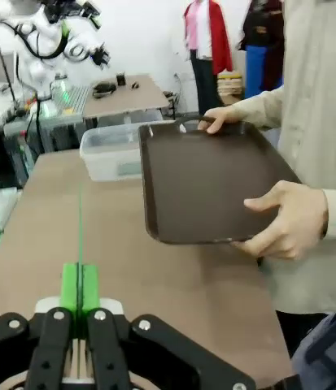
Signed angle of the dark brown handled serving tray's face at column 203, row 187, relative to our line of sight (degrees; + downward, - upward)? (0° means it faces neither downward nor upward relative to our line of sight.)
-54
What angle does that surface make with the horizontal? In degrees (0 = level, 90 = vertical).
2°
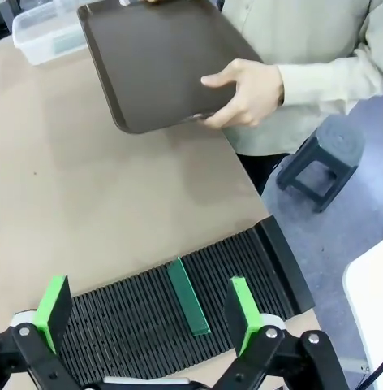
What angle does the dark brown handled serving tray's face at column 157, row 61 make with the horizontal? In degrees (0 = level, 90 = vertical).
2°
